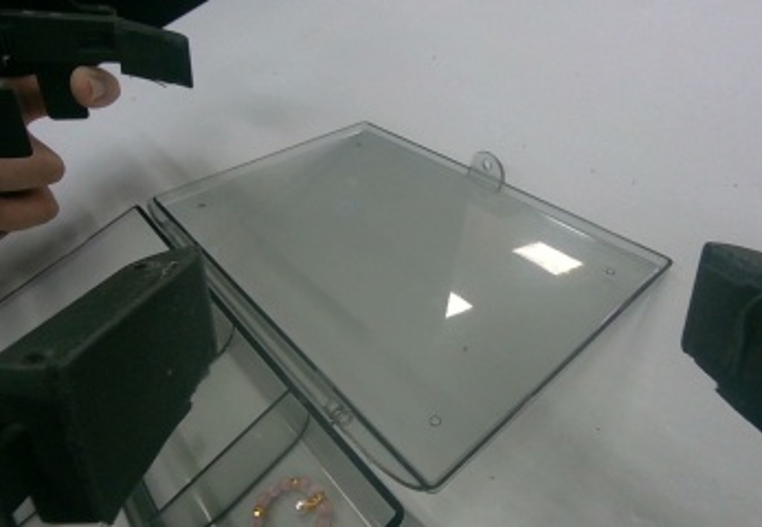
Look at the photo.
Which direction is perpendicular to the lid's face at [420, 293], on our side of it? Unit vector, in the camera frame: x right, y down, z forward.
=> [-0.29, -0.61, -0.74]
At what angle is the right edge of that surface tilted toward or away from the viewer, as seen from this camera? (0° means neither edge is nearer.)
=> 16 deg toward
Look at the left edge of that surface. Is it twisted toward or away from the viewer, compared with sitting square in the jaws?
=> away
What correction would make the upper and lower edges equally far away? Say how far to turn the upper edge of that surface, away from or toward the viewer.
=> turn it 35 deg toward the viewer
